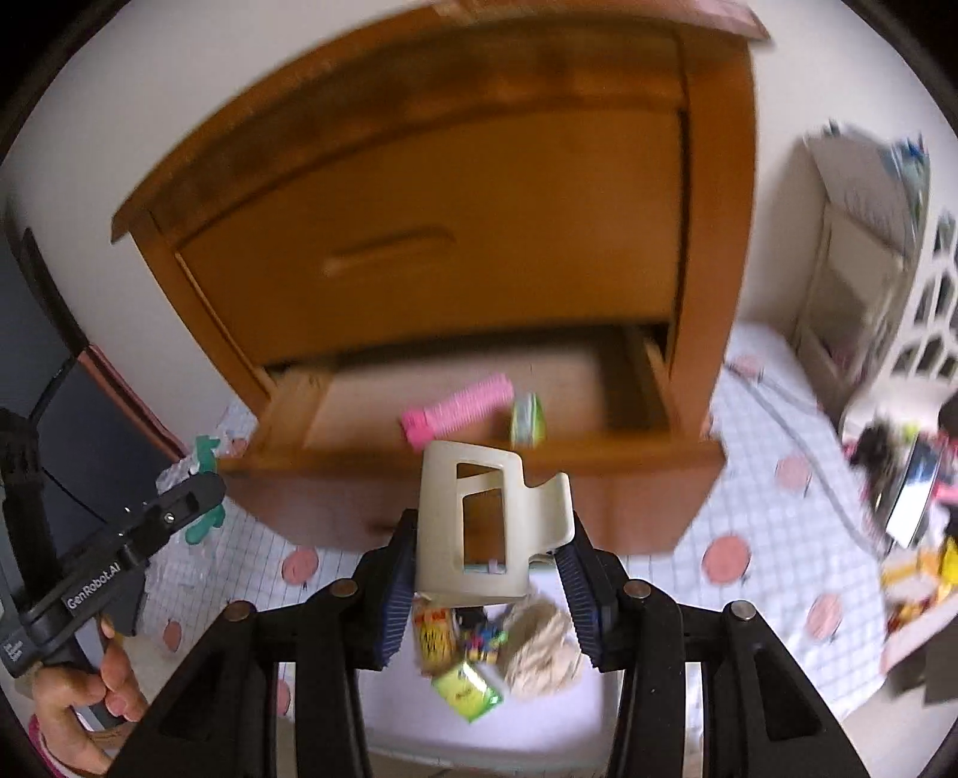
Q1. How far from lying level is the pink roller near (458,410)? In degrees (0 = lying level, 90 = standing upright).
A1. 4 degrees

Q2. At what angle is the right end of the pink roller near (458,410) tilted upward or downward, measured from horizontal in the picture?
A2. 25 degrees up

